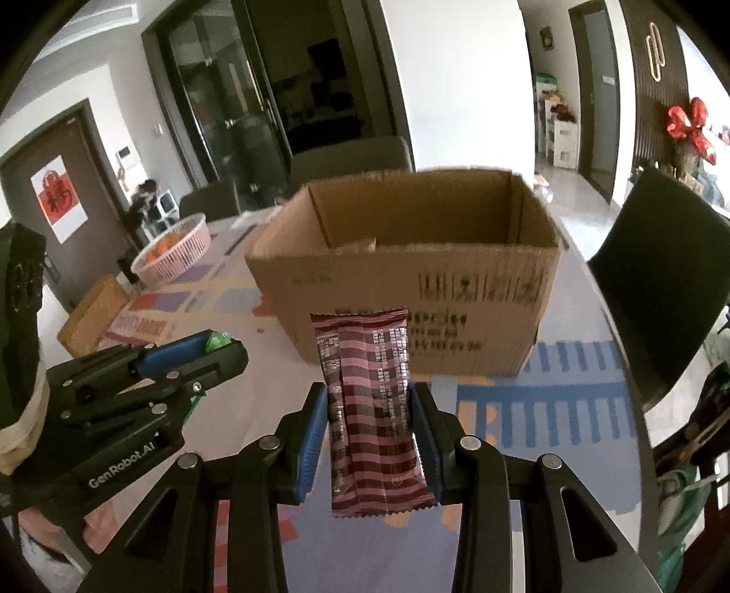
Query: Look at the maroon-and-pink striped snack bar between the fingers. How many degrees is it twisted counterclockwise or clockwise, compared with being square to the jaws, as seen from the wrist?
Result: Counterclockwise by 7°.
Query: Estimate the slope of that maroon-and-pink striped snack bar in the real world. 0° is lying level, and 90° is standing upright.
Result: 26°.
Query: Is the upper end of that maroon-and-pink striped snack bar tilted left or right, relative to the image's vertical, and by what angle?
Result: Left by 6°.
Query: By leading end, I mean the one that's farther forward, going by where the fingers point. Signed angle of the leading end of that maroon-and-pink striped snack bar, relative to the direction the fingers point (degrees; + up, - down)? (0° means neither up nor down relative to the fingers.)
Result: 56
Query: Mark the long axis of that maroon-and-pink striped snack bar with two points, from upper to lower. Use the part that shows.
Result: (360, 309) and (381, 516)
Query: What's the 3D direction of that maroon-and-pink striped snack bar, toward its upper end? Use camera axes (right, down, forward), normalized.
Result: (-0.09, -0.92, 0.39)
